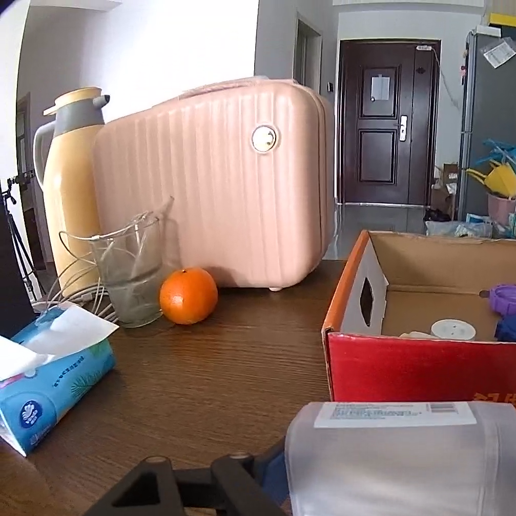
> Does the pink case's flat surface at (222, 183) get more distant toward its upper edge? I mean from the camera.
No.
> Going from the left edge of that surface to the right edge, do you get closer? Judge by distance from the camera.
Yes.
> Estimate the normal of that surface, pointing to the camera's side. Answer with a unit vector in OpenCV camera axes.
(-0.34, 0.34, -0.87)
